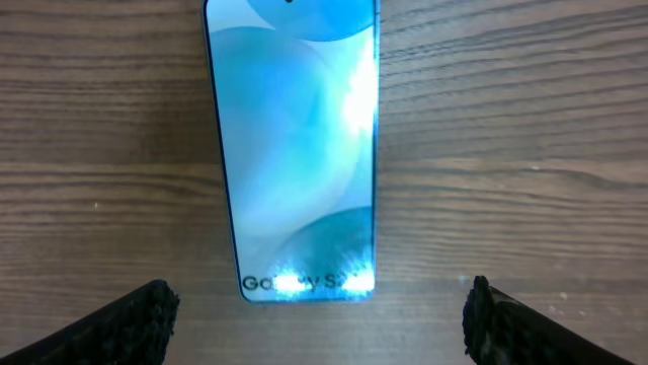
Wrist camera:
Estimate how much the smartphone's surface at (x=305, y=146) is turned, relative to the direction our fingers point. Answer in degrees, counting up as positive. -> 8
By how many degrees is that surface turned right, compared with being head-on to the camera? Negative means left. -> -4
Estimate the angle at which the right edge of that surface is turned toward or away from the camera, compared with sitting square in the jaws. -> 0°
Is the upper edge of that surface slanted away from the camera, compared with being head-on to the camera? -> no
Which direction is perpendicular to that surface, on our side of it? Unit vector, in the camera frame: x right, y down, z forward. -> x=-0.01, y=0.30, z=-0.95
